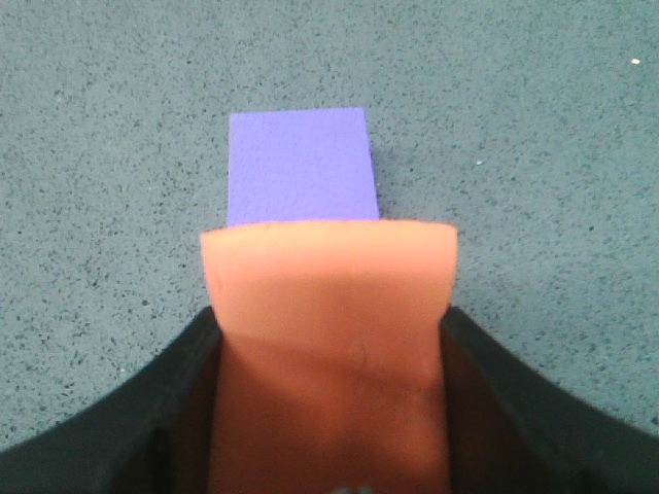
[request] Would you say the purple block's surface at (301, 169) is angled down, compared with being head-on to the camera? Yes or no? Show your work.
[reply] Normal (right, down, forward): [-0.02, -0.47, -0.88]
Result: no
